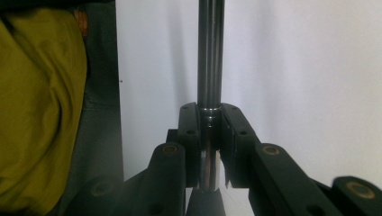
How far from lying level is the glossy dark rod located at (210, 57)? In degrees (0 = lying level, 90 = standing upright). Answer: 22 degrees
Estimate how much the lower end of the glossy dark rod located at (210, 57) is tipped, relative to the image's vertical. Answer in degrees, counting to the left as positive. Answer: 2
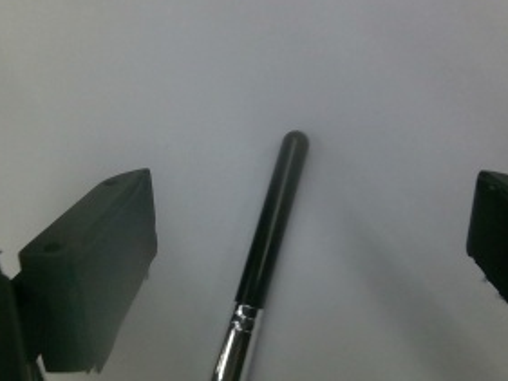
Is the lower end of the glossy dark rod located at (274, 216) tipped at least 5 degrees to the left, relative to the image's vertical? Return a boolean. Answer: true
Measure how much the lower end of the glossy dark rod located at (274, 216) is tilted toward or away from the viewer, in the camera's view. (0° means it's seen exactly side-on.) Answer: 4 degrees toward
